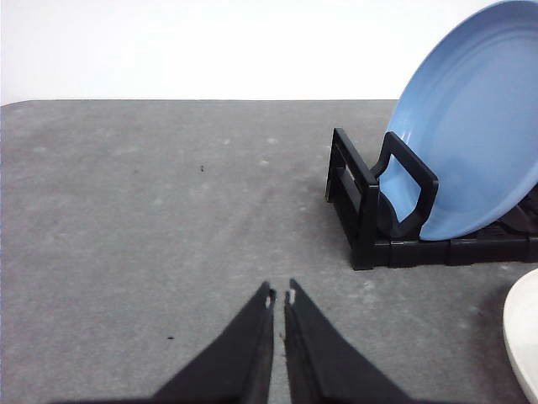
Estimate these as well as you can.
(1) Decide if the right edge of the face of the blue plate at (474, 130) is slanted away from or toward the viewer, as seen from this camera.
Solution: Toward
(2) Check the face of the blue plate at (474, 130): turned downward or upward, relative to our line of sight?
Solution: Up
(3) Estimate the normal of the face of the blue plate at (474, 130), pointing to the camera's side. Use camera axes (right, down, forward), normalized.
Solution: [-0.95, -0.24, -0.21]
